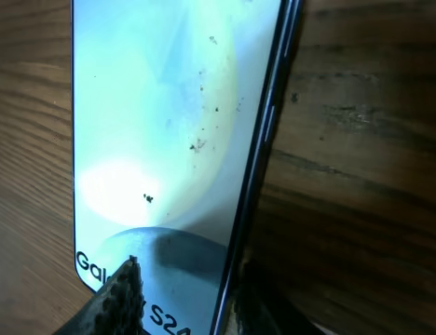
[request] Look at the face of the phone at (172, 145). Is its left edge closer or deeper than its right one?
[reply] Deeper
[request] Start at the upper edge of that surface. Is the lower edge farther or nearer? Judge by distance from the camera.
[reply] Farther
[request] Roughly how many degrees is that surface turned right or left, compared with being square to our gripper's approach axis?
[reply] 33 deg left
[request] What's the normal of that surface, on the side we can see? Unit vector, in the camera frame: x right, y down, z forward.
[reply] x=-0.49, y=0.23, z=-0.84
